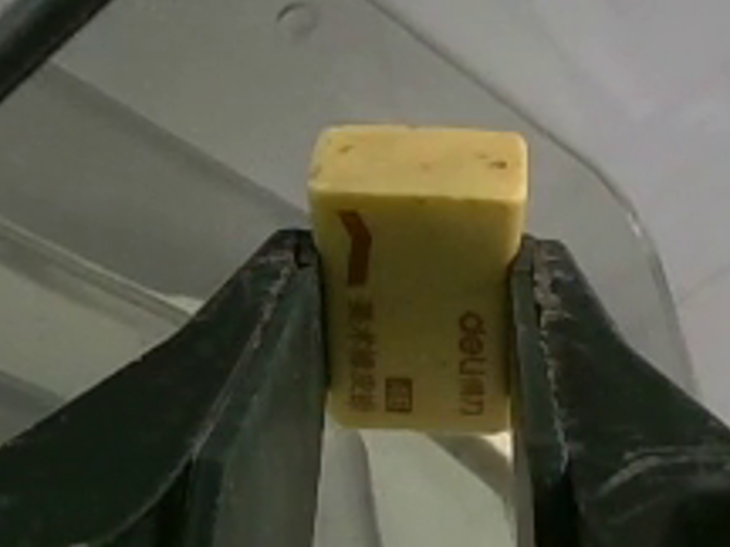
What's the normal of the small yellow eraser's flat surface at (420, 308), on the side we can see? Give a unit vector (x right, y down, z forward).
[-0.13, 0.53, -0.84]

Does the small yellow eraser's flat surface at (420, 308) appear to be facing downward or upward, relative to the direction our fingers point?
up

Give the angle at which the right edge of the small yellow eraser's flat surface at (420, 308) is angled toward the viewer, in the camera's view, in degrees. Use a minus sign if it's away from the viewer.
7

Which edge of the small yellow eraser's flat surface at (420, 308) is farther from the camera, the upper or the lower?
lower

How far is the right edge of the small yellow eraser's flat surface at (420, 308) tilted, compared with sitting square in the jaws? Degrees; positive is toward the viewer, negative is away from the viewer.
3

